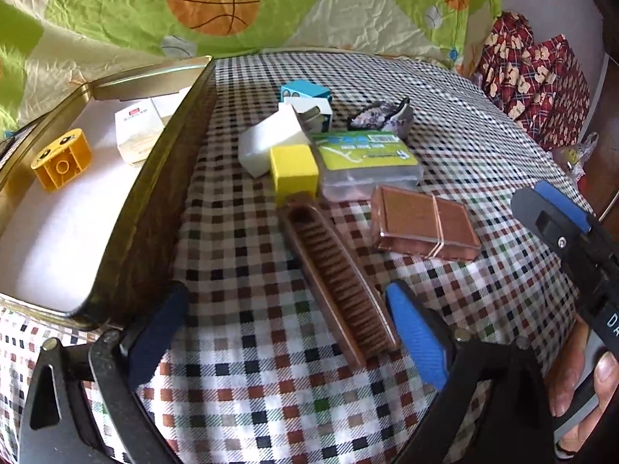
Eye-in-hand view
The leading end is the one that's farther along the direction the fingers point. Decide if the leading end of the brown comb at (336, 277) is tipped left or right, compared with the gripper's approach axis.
Left.

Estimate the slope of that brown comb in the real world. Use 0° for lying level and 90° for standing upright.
1°.

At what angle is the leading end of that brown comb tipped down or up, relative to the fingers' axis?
Up by 37°.

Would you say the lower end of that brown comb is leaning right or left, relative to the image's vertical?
Right.

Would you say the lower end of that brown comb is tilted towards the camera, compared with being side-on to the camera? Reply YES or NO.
YES

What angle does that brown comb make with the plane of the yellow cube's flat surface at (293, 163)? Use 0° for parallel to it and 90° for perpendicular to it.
2°.

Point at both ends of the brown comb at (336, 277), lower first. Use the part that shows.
(379, 358) and (291, 195)

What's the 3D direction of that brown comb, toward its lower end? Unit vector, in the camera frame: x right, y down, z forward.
[0.42, 0.77, -0.47]

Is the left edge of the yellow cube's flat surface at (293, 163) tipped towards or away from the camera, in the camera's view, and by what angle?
Towards the camera by 4°.

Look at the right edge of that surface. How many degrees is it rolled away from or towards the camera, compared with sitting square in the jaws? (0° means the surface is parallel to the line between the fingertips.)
0°.

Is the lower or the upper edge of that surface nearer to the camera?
The lower edge.

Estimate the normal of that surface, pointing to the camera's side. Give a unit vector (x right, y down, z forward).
[0.10, -0.52, -0.85]

